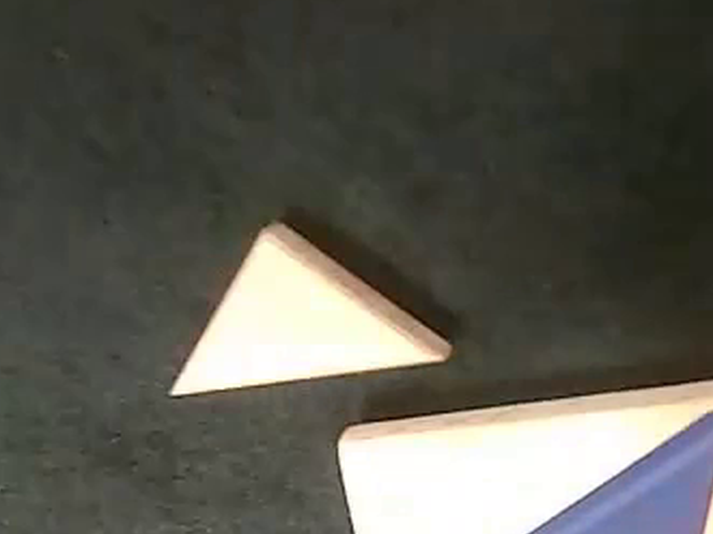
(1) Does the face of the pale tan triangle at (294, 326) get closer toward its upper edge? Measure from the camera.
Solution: yes
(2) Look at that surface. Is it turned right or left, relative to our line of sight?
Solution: left
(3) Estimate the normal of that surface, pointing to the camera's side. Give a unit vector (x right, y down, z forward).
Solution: [-0.23, 0.20, -0.95]
